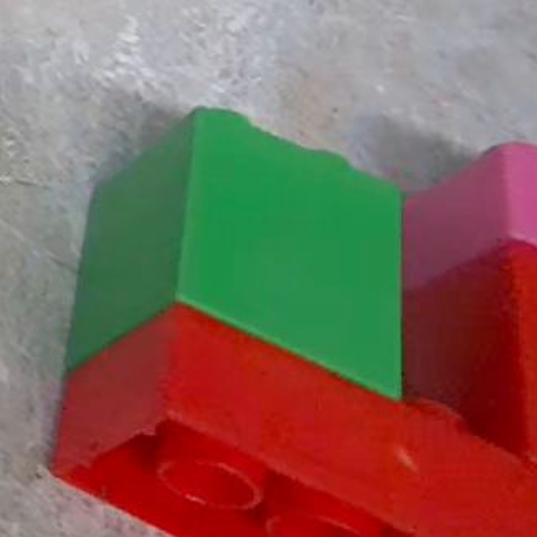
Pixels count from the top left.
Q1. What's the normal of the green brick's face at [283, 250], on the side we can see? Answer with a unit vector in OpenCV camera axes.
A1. x=0.61, y=-0.45, z=-0.66

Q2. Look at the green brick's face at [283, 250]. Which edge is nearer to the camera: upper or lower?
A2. The lower edge

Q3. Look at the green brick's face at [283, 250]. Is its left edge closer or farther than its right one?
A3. Closer

